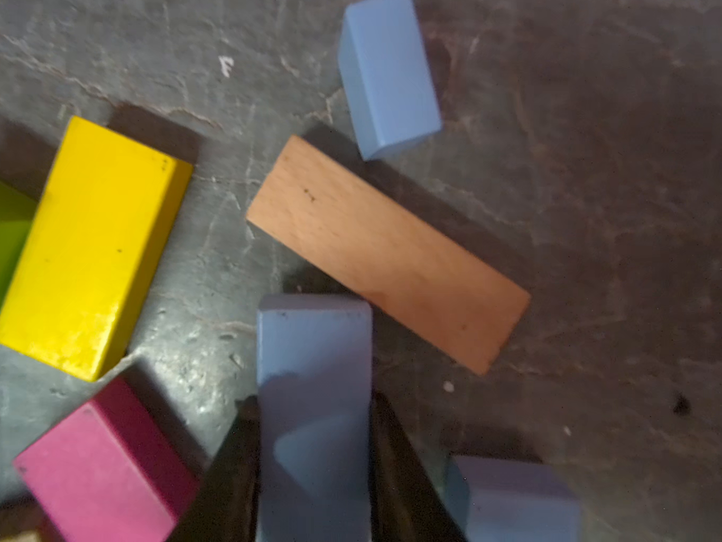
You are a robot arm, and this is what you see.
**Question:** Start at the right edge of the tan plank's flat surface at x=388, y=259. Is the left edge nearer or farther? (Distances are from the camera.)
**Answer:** Nearer.

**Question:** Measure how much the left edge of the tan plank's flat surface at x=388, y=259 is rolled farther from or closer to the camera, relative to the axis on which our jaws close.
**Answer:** Farther by 1°.

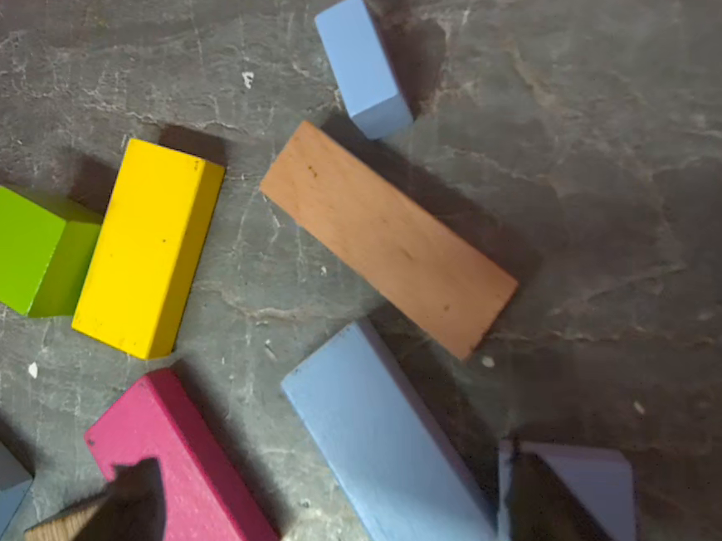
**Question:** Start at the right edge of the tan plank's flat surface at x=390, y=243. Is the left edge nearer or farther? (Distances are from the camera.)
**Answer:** Farther.

